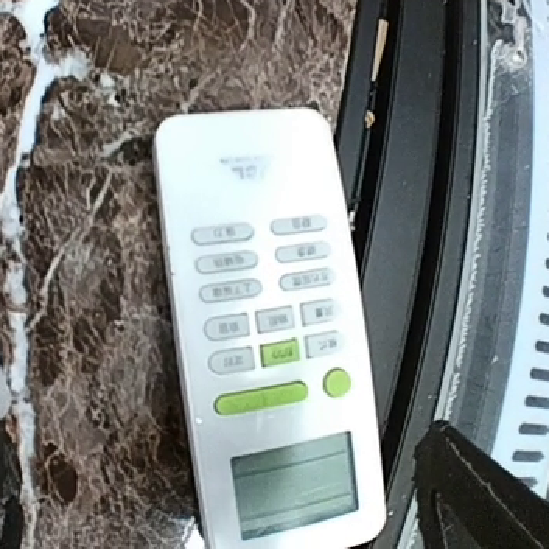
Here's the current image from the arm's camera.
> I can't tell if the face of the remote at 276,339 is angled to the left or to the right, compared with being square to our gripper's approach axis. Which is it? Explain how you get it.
Normal (right, down, forward): (0.28, -0.07, -0.96)
Fingers: (-0.10, -0.56, 0.82)
Result: right
